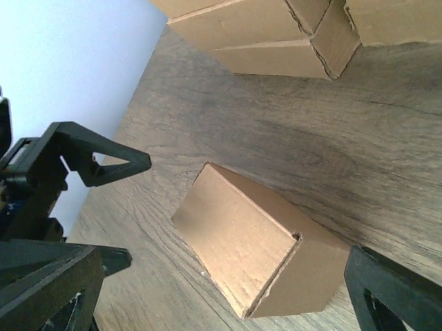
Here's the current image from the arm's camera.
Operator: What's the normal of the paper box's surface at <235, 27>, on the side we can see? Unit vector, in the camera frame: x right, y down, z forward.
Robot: (-0.39, 0.92, -0.03)
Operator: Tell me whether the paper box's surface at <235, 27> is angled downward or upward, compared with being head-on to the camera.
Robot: downward
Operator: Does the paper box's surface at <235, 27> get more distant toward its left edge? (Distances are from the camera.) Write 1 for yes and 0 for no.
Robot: 1
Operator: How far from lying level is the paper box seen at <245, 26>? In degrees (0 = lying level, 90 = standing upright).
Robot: 9 degrees
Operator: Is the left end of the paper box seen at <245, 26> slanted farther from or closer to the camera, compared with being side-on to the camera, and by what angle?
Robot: 43 degrees farther from the camera
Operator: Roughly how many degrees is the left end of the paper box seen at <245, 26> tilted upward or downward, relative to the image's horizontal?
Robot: 4 degrees downward
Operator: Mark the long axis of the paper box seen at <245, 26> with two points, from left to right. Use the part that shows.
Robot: <169, 32> and <327, 21>
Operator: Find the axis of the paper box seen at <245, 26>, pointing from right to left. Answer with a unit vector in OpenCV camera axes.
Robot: (-0.71, -0.28, 0.64)
